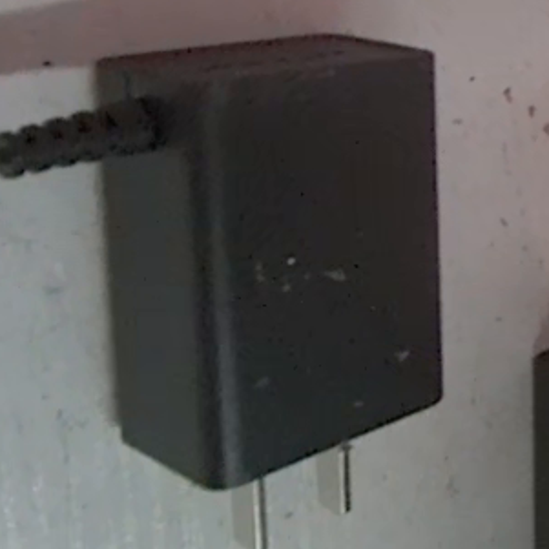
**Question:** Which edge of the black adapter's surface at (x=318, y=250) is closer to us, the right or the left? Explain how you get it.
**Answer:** Normal (right, down, forward): x=0.52, y=0.22, z=-0.83
Result: the left edge

